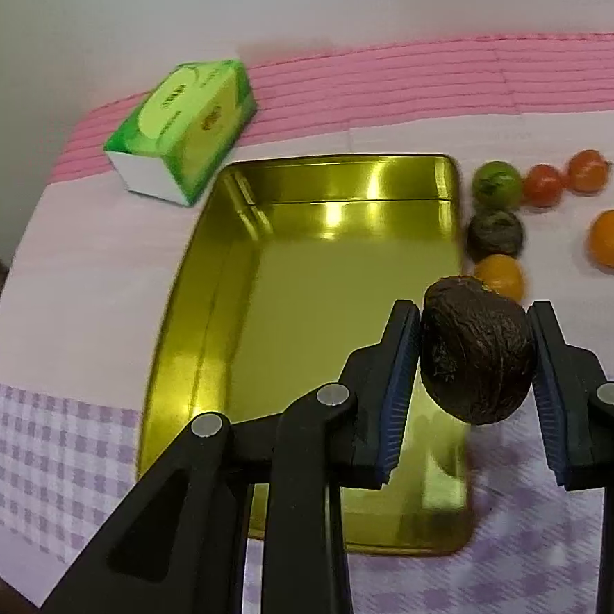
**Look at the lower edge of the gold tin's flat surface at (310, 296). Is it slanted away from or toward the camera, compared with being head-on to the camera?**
Toward

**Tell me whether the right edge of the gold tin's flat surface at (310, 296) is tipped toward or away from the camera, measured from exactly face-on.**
Toward

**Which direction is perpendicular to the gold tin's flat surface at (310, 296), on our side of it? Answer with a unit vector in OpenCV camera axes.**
(-0.29, -0.44, -0.85)

